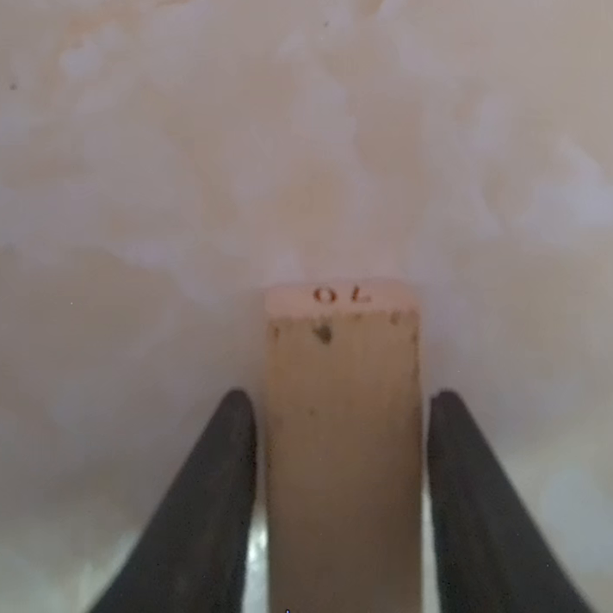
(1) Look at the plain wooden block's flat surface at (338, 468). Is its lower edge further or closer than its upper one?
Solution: Further.
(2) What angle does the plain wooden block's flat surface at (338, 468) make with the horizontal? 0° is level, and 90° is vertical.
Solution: 5 deg.
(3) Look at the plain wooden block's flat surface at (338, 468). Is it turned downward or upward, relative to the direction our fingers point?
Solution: Up.
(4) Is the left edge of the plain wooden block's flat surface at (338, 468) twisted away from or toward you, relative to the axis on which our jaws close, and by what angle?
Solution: 3 deg toward.
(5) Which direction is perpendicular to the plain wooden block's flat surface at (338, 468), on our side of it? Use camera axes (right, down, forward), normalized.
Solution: [-0.01, 0.29, -0.96]
